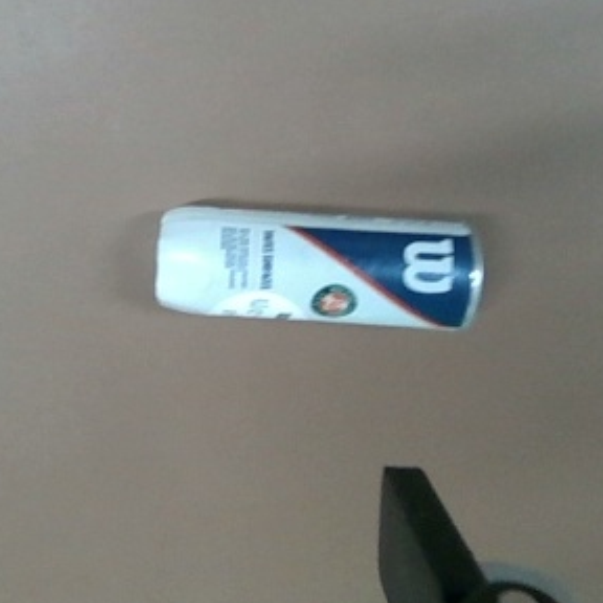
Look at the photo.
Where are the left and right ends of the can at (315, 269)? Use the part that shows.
(154, 259) and (484, 281)
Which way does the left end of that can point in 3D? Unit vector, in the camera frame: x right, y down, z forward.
[-0.99, -0.06, -0.09]
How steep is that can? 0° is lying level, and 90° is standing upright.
2°
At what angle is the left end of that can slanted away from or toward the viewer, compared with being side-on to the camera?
toward by 6°
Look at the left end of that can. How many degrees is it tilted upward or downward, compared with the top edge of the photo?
up by 4°
